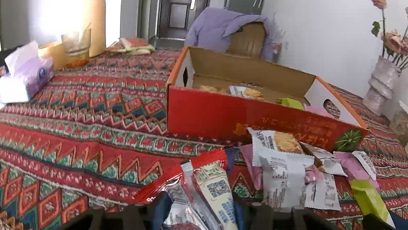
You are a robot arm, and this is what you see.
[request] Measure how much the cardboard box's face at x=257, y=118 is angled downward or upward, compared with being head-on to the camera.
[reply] downward by 37 deg
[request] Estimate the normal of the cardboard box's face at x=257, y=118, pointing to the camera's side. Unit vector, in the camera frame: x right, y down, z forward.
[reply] (-0.03, 0.57, -0.82)
